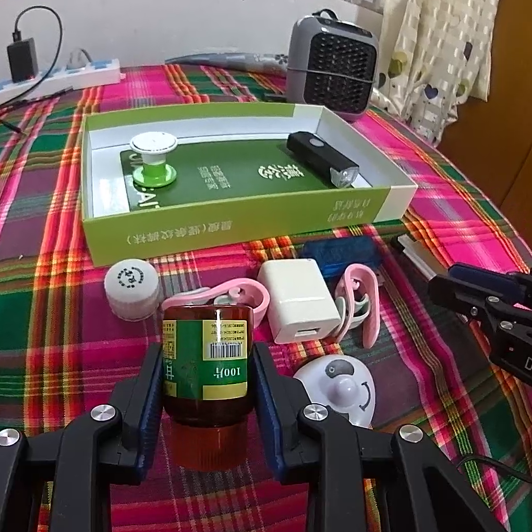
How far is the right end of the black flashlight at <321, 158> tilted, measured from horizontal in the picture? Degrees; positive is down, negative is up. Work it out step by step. Ends: right <353, 184>; left <289, 134>
Result: 38
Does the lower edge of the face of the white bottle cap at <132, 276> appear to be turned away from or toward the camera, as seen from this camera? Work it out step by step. Normal (right, down, forward): x=0.24, y=-0.61, z=-0.76
Result: toward
